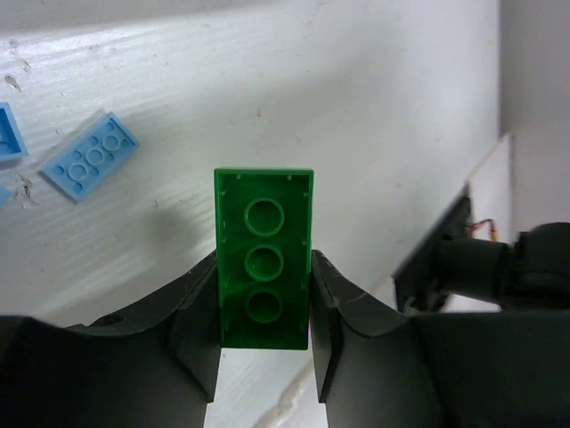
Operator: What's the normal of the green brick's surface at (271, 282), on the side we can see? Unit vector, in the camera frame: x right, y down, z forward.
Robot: [0.01, 0.12, -0.99]
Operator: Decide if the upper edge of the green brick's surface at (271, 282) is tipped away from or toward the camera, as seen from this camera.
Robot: toward the camera
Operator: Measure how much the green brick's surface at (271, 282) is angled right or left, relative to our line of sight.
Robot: 2 degrees left
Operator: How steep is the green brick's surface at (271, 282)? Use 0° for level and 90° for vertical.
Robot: 45 degrees
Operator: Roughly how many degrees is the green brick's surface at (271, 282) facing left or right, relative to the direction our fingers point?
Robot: 1 degree right
